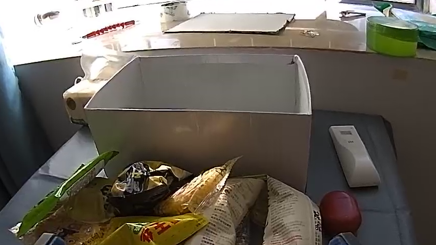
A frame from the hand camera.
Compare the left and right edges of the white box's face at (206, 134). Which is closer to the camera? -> The right edge
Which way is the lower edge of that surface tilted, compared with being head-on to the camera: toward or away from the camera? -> Away from the camera
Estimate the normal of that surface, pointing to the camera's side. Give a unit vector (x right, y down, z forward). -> (-0.20, 0.50, -0.84)
